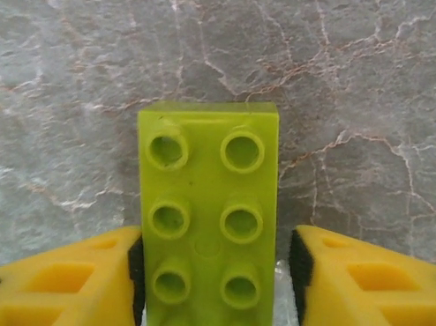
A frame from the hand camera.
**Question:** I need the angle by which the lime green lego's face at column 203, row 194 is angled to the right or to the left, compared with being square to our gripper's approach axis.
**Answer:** 5 degrees left

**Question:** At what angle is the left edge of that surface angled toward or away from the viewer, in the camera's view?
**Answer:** 8 degrees away

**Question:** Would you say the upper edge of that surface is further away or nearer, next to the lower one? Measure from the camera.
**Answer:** nearer

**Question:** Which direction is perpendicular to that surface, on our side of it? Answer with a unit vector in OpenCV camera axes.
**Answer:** [-0.08, 0.28, -0.96]

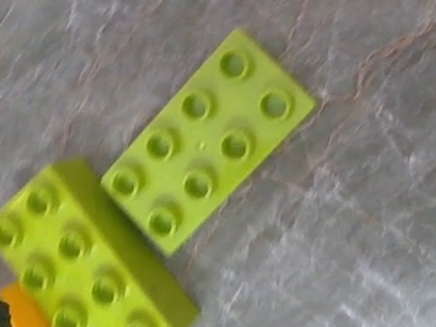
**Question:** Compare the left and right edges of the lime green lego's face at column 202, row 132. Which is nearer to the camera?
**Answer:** right

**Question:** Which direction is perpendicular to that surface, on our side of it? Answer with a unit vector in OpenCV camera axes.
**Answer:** [-0.31, 0.14, -0.94]

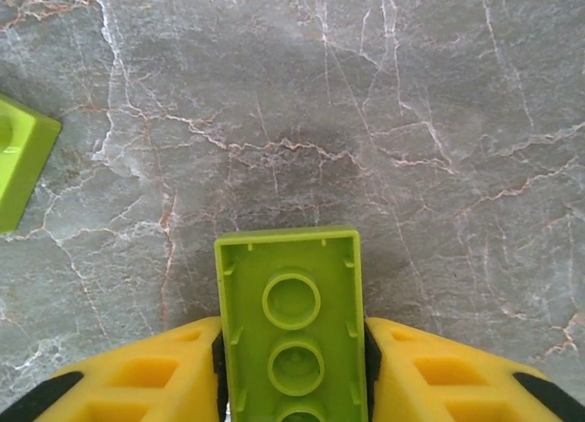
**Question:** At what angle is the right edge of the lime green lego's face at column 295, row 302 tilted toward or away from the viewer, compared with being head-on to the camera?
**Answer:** 0 degrees

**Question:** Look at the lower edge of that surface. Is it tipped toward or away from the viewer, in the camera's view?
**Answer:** away

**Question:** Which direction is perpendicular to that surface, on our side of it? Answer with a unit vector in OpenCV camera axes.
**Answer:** [-0.01, 0.07, -1.00]

